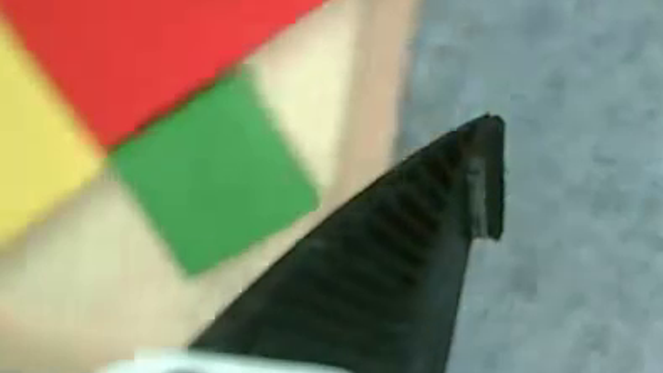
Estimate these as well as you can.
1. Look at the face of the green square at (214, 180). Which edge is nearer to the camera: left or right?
Right
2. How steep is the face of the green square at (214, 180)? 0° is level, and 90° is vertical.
1 deg
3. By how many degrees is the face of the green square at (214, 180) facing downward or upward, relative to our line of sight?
24 deg down
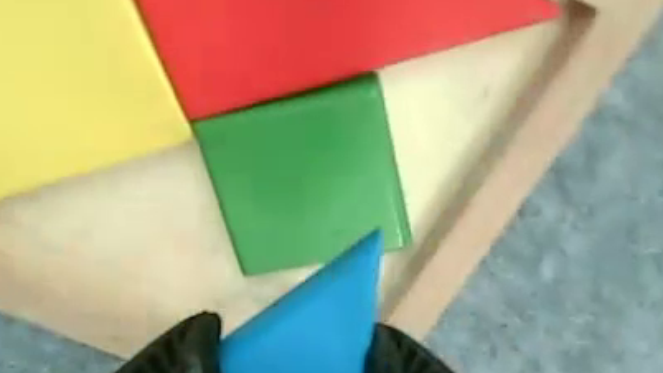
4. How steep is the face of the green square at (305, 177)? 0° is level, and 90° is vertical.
0 deg
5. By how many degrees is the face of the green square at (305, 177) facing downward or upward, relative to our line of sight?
27 deg down
